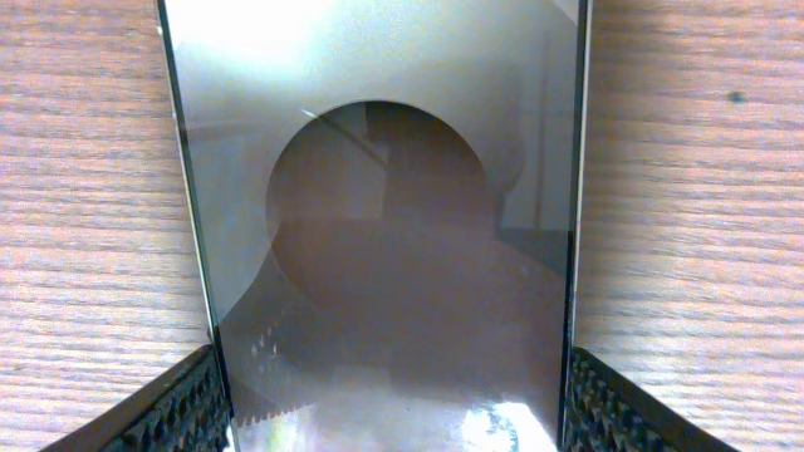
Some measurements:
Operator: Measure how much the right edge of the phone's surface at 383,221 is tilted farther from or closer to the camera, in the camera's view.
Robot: closer by 4°
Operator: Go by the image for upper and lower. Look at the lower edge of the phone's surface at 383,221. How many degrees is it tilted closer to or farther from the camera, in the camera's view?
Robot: farther by 12°
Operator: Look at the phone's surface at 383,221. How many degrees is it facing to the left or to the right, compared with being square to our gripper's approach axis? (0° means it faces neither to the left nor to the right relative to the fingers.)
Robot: left by 1°
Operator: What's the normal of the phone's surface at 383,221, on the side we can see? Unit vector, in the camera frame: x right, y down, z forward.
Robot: [-0.03, 0.22, -0.98]
